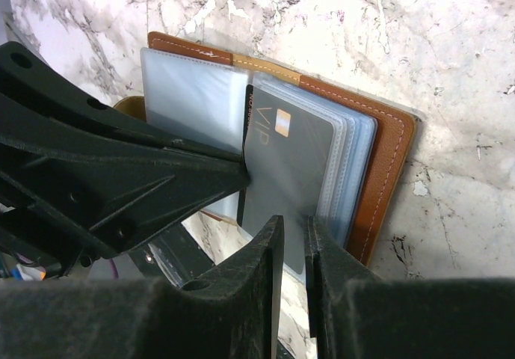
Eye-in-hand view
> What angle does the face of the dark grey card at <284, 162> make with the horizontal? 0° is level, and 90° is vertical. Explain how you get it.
Normal (right, down, forward): (-0.75, 0.27, -0.61)
Up: (-0.75, 0.24, -0.61)
Result: 2 degrees
